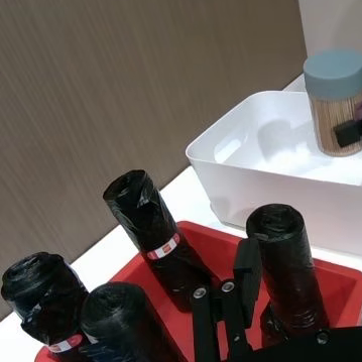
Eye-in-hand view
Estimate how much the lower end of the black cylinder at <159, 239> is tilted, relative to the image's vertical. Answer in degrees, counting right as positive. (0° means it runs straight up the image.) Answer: 33
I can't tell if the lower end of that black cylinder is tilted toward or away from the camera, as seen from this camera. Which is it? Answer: Away from the camera
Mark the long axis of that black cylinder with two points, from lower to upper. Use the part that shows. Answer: <200, 302> and <119, 177>
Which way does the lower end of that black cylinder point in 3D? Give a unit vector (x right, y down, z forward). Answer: (0.44, 0.79, 0.43)
